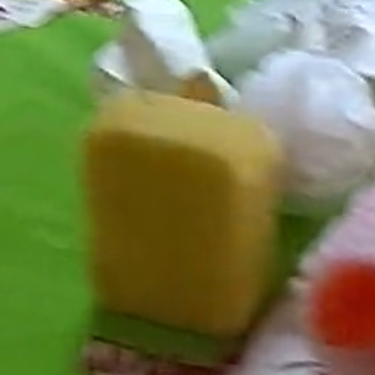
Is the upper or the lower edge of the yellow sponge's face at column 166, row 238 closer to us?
The upper edge.
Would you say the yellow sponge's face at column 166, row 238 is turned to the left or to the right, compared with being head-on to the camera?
To the left.
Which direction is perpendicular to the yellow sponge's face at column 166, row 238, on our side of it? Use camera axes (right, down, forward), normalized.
(-0.36, 0.53, -0.77)
